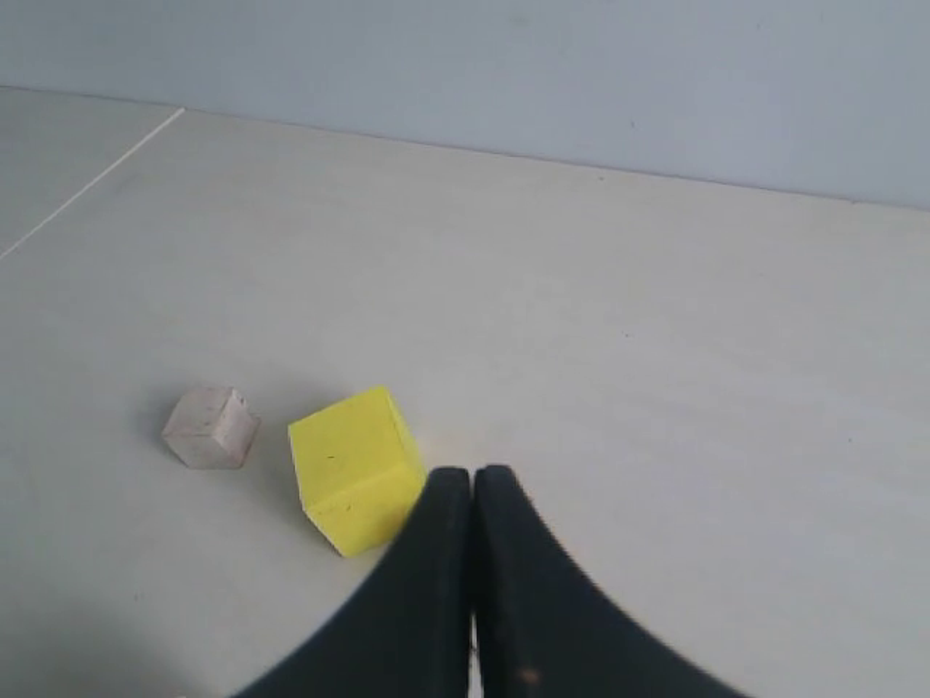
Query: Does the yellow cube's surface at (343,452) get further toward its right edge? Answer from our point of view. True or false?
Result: False
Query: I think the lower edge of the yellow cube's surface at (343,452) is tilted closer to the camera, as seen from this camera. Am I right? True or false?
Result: True
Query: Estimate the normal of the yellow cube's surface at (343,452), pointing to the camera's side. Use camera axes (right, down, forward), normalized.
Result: [-0.28, -0.62, -0.73]
